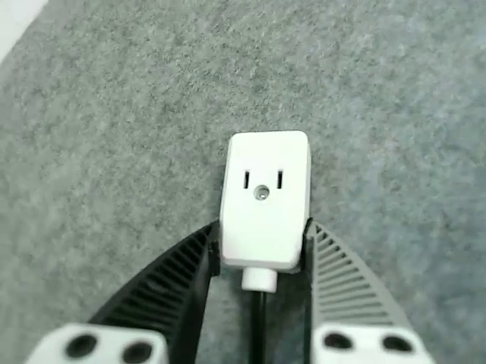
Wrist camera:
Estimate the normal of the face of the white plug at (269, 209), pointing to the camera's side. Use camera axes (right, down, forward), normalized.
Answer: (-0.28, -0.29, -0.91)
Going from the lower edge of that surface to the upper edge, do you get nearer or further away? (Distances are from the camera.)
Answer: Further away.
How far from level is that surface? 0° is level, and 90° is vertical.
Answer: 5°.
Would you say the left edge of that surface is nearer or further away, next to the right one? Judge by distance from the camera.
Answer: Further away.
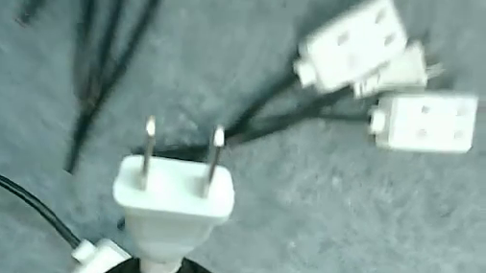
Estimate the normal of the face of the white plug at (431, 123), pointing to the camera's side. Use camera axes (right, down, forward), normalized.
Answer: (0.10, 0.05, -0.99)
